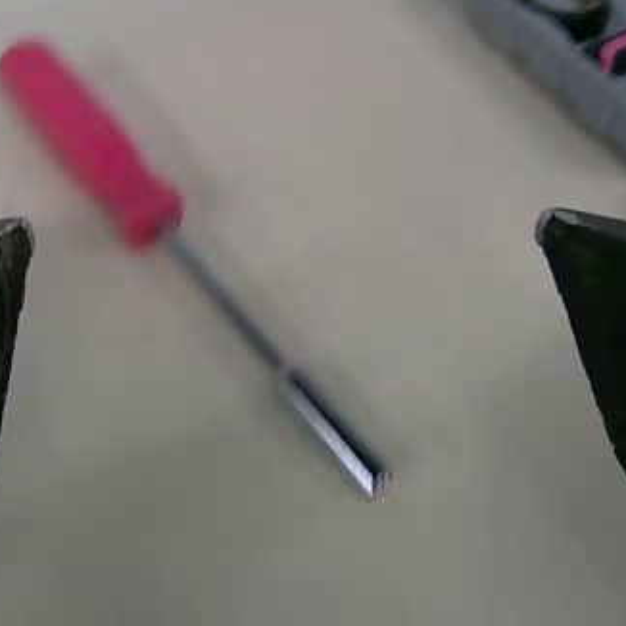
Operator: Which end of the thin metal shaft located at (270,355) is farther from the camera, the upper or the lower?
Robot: Upper.
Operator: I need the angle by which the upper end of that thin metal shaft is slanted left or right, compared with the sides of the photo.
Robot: Left by 40°.
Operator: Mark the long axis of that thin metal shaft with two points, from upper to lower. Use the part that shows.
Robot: (168,231) and (382,491)
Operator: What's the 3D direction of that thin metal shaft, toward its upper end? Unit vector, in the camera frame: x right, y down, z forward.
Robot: (-0.63, -0.68, 0.37)
